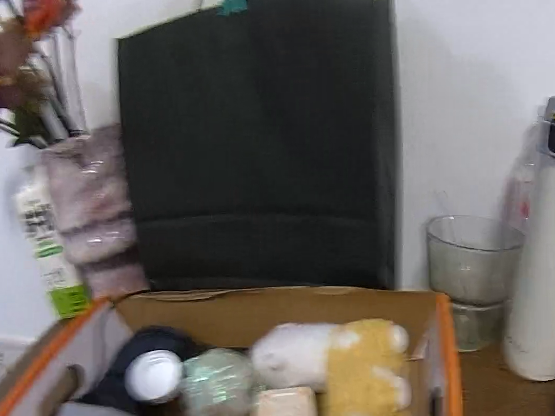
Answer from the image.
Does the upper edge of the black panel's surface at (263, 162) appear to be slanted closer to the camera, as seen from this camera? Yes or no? yes
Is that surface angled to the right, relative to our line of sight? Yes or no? no
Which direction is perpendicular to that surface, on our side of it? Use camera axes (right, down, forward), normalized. x=-0.42, y=0.26, z=-0.87
